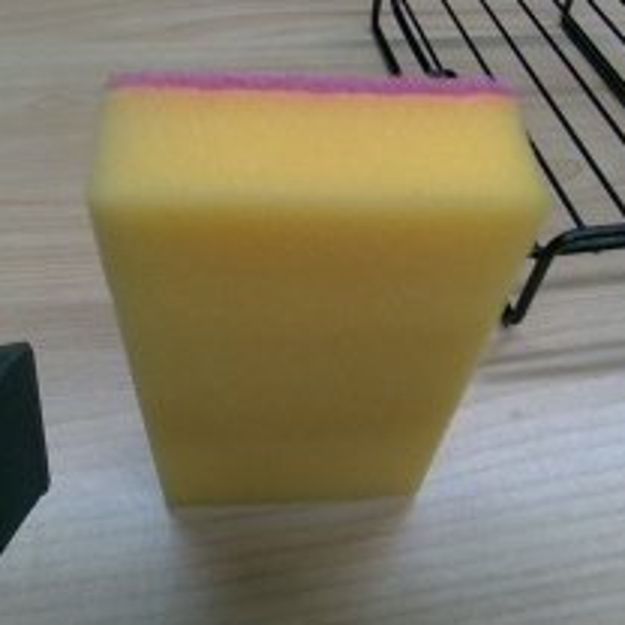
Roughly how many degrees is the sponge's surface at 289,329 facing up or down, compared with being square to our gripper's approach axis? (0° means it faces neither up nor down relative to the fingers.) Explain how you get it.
Normal (right, down, forward): [0.10, 0.78, -0.62]
Fingers: [-0.02, -0.28, 0.96]
Result: 35° down.
